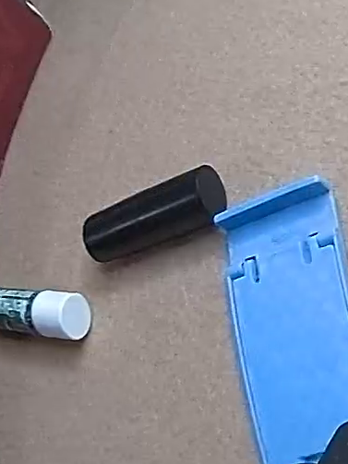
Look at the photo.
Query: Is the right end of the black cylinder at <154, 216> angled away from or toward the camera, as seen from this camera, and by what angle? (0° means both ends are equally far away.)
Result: 37° toward
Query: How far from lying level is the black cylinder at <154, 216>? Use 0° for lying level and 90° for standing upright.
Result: 1°
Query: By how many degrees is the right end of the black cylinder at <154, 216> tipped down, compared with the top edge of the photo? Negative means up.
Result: -23
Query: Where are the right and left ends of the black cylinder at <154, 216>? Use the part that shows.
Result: <224, 188> and <85, 246>
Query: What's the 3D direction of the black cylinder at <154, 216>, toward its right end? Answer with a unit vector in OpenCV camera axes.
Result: (0.77, -0.27, -0.58)
